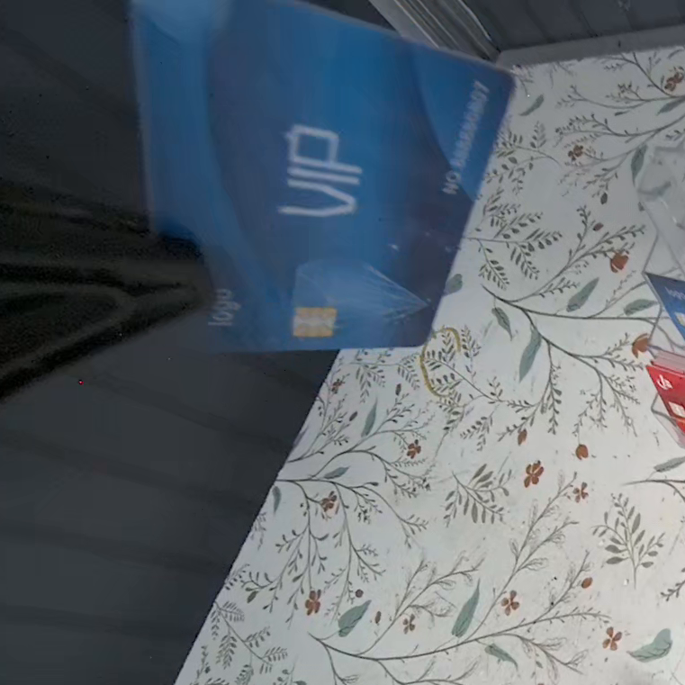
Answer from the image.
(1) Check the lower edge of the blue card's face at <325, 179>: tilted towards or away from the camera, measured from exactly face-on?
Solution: Away from the camera.
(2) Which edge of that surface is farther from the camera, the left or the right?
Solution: The right edge.
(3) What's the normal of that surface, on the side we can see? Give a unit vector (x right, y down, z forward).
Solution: x=0.18, y=0.78, z=-0.60
